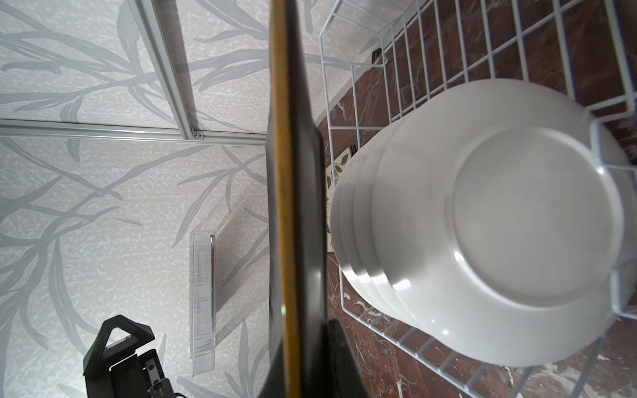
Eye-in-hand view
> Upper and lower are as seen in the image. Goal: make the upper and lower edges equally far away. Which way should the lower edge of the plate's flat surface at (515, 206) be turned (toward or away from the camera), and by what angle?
Turn it 7° away from the camera
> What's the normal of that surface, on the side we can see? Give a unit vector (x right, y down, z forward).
x=0.00, y=-0.12, z=-0.99
